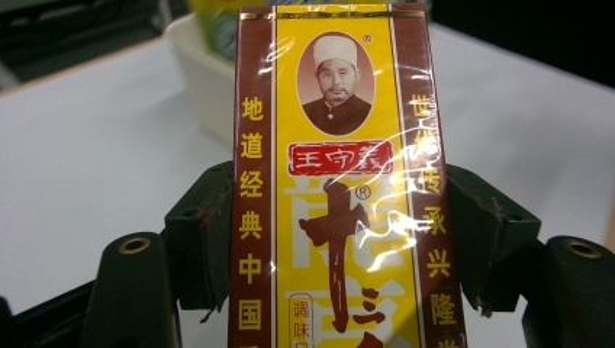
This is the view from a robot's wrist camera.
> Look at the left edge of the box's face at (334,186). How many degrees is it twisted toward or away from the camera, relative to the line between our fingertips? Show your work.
Normal (right, down, forward): (-0.01, -0.23, -0.97)
Line between the fingertips: (1.00, 0.00, 0.00)
Result: 0 degrees.
